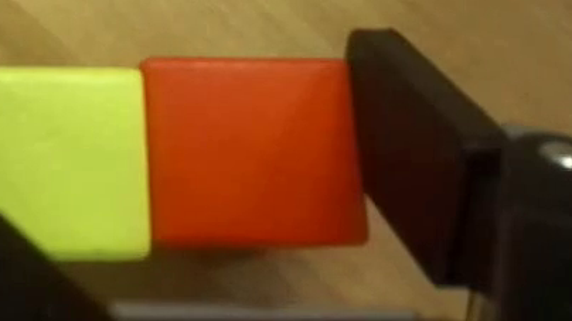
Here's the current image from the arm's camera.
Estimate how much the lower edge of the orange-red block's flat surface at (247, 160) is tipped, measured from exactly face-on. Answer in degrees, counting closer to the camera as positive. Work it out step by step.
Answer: Normal (right, down, forward): (0.31, -0.02, -0.95)
Result: 1
